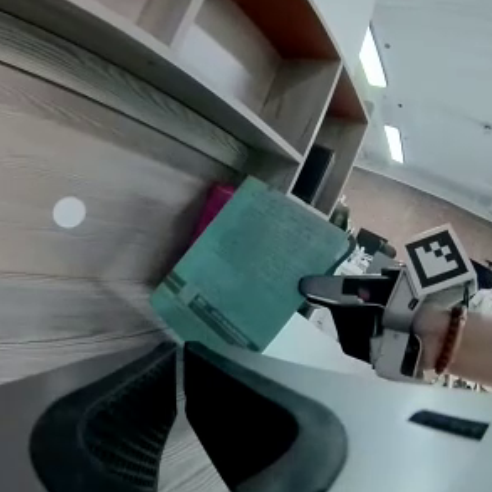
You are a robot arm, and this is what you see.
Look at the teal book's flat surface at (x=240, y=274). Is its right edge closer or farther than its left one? Closer.
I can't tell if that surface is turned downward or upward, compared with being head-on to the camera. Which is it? Up.
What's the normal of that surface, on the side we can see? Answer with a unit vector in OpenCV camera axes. x=-0.20, y=-0.24, z=-0.95
